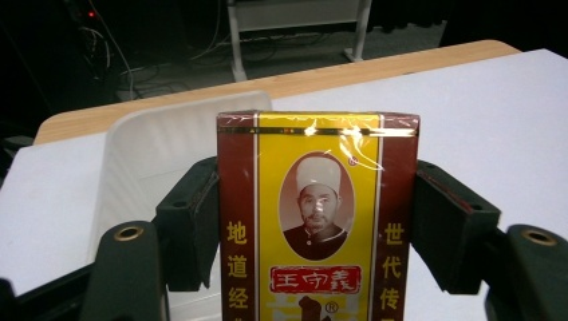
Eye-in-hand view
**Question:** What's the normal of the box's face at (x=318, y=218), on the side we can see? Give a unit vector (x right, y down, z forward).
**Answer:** (0.00, 0.03, -1.00)

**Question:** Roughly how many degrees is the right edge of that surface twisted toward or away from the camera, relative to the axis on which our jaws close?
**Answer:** 0 degrees.

